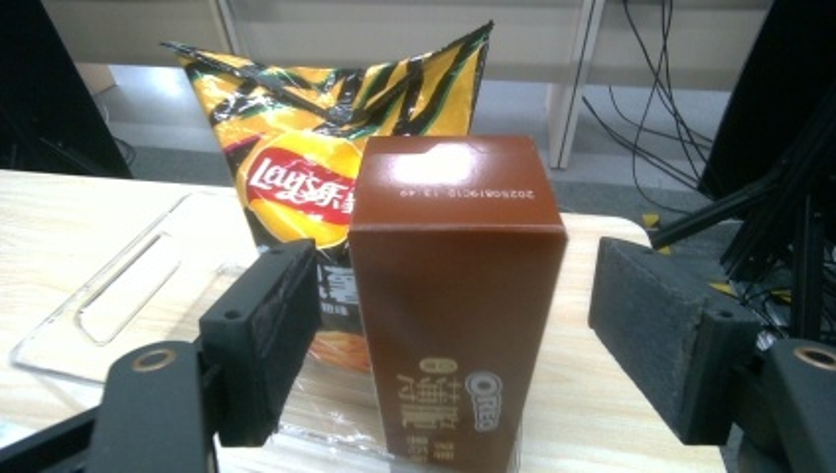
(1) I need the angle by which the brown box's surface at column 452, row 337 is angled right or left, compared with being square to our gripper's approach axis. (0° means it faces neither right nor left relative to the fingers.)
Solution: left by 3 degrees
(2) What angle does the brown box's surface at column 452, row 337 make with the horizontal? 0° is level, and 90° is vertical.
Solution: 88 degrees
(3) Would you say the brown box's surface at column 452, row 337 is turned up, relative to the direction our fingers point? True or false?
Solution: false
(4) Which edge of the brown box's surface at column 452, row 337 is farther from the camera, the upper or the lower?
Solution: the lower edge
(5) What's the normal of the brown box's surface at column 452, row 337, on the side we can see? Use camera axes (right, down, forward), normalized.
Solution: x=-0.05, y=0.64, z=-0.77
